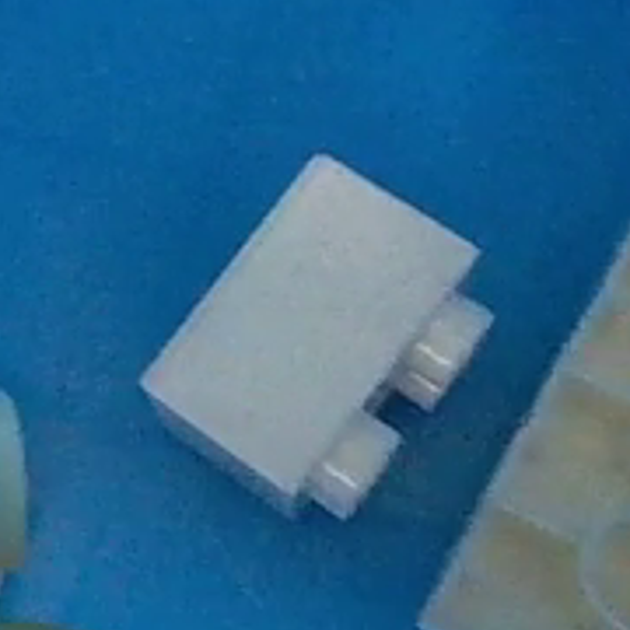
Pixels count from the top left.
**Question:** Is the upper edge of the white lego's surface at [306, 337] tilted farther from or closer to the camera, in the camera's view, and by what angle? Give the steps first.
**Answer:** Normal (right, down, forward): x=0.02, y=-0.21, z=-0.98
Result: Farther by 11°.

